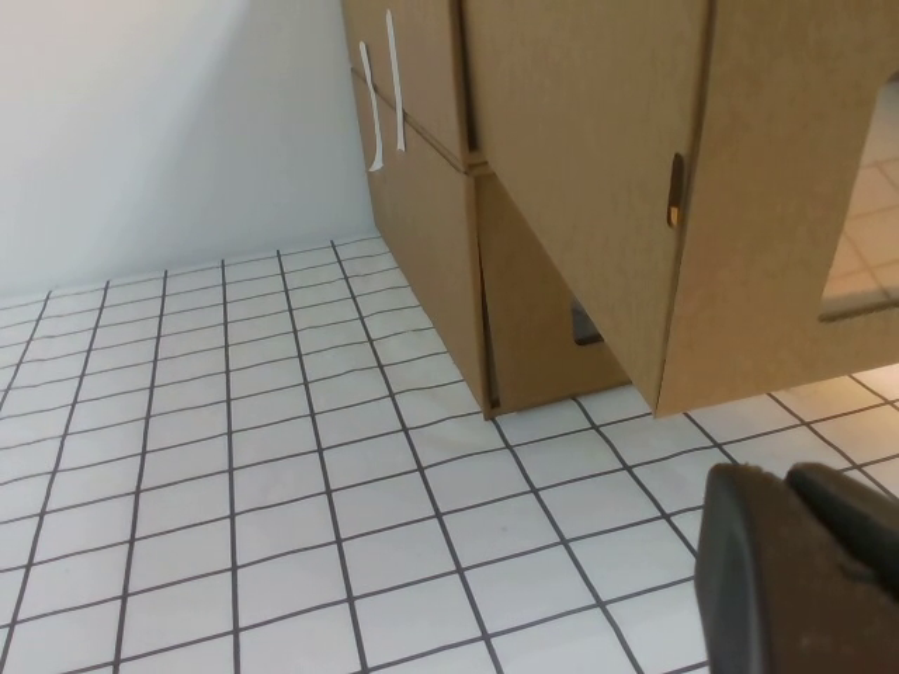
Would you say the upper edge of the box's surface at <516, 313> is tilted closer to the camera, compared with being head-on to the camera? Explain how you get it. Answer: Normal (right, down, forward): (0.18, 0.46, -0.87)
Result: Yes
